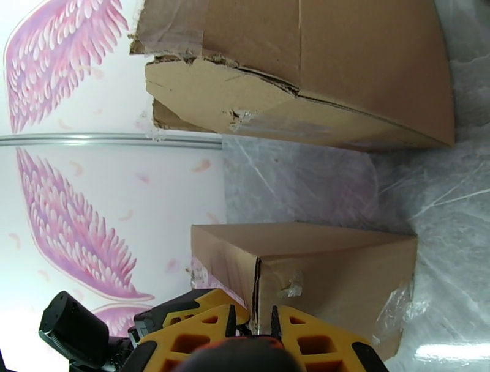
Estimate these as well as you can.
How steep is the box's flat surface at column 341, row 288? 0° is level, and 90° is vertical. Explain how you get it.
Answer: Normal (right, down, forward): x=0.29, y=-0.02, z=-0.96
Up: x=-0.94, y=-0.03, z=-0.35
Result: 86 degrees
